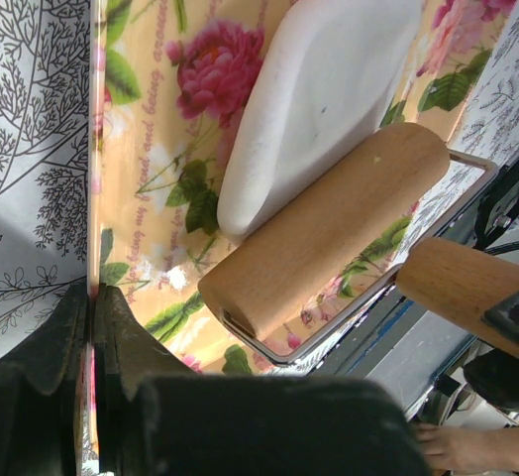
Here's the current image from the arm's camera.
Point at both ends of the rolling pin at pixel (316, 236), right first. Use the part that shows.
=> (432, 132) and (221, 322)
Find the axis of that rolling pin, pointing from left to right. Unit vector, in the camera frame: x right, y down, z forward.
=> x=0.67, y=-0.62, z=0.42
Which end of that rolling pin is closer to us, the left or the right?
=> The left end.
